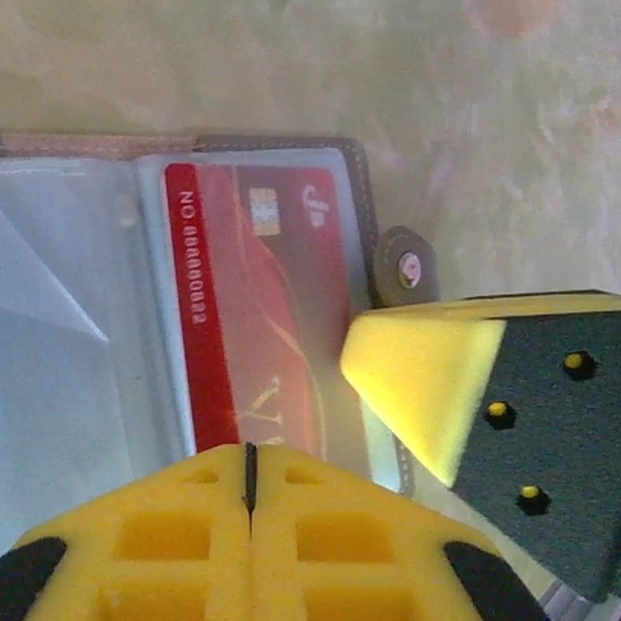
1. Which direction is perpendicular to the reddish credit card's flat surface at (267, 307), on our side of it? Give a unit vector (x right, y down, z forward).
x=0.78, y=-0.04, z=-0.63
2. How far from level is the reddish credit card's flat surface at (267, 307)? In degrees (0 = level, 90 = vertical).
6°.
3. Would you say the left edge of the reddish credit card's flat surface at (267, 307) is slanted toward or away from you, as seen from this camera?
Toward me.
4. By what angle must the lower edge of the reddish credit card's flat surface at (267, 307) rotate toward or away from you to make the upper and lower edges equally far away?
Turn it away from me by 3°.
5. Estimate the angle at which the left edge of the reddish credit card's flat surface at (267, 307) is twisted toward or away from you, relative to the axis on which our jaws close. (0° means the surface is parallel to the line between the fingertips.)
Toward me by 46°.
